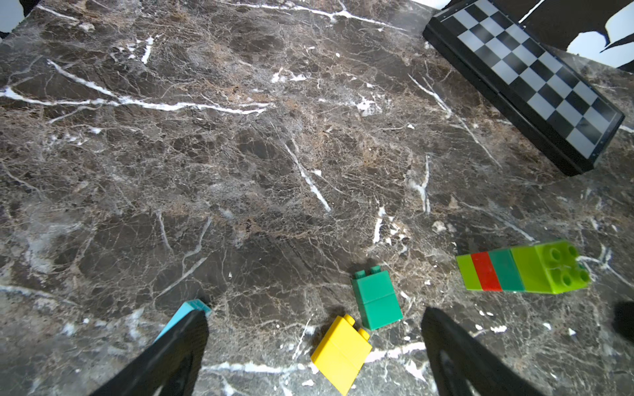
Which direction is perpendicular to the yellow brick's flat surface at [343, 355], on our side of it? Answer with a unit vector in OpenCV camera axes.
[0.19, -0.33, -0.92]
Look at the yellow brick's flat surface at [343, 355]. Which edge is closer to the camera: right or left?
Left.
